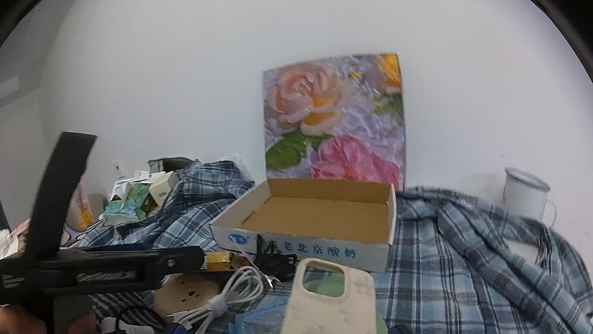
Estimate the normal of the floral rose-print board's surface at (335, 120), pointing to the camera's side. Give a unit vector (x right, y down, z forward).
x=-0.45, y=0.01, z=-0.89
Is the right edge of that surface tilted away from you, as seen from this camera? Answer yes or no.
No.
